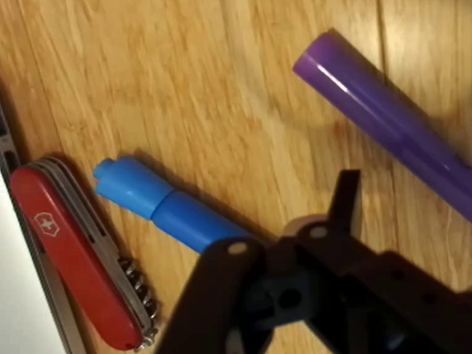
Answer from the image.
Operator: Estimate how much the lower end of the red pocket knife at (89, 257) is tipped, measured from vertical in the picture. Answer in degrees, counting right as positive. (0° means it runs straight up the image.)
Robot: 30
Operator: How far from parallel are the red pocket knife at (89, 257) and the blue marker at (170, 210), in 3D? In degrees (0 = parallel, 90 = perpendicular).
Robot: 36°.
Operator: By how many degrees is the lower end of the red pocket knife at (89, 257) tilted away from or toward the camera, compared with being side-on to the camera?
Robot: Away by 9°.
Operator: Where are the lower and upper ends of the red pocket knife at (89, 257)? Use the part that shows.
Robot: (142, 350) and (33, 162)
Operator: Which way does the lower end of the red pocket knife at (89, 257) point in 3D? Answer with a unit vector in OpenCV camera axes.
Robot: (0.42, 0.90, 0.13)
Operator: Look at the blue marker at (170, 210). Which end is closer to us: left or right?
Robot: Right.
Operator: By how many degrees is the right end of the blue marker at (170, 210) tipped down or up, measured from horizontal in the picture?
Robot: Down by 30°.
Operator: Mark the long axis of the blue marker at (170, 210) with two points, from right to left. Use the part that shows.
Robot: (238, 249) and (96, 166)
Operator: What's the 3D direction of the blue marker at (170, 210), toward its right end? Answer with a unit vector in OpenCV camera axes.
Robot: (0.83, 0.53, -0.16)
